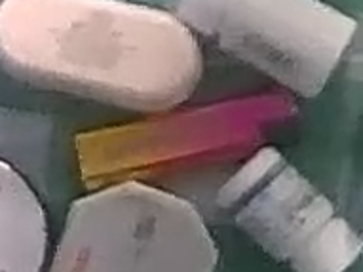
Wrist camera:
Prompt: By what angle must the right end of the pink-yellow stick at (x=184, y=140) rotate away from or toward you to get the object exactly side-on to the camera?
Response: turn it toward me by 1 degree

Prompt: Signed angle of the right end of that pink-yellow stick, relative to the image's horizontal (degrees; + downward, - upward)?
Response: -14

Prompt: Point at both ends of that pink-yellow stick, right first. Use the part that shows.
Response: (x=299, y=110) and (x=69, y=166)

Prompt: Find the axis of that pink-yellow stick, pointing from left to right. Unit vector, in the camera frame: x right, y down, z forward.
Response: (0.97, -0.25, 0.02)

